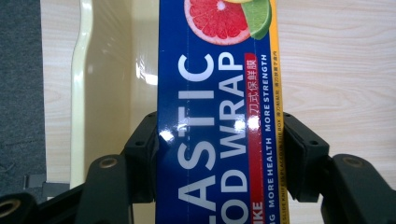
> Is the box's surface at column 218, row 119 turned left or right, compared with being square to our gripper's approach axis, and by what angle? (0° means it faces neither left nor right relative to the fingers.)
right by 2°
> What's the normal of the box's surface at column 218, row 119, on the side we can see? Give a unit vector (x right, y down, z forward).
(0.03, -0.15, -0.99)
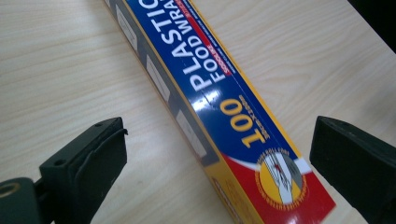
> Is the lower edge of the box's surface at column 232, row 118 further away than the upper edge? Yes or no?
no
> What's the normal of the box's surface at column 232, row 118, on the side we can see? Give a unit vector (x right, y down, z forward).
(0.24, -0.34, -0.91)
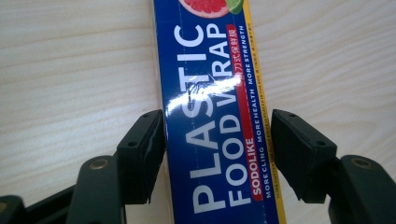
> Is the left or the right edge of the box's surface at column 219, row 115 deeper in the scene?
right
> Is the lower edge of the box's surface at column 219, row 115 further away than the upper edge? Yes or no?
no
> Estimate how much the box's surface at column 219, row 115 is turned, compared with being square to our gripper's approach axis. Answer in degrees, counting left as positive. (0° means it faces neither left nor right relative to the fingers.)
-12
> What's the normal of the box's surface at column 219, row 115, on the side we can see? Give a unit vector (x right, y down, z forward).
(0.19, -0.22, -0.96)
